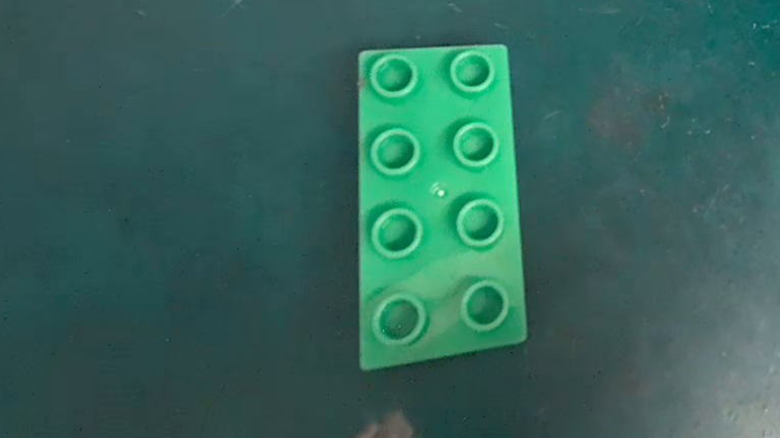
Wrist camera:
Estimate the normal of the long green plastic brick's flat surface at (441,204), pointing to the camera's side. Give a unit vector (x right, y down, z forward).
[-0.15, -0.17, -0.97]
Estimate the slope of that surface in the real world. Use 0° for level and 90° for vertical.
1 degree.
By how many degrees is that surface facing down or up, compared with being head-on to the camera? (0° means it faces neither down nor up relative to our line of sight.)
Up by 11 degrees.
